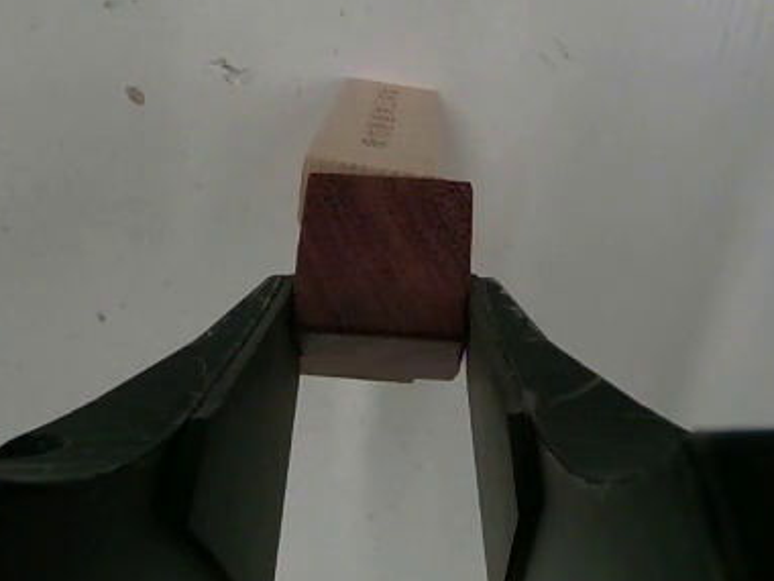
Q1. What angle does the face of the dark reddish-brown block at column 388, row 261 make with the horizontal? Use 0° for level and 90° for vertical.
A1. 40 degrees

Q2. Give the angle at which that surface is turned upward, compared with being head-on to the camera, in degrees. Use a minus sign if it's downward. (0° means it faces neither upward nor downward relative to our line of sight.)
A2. 16

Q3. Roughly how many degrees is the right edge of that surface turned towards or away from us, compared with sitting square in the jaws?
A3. 3 degrees away

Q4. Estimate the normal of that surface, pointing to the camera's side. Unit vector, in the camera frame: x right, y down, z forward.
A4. (0.01, -0.24, -0.97)

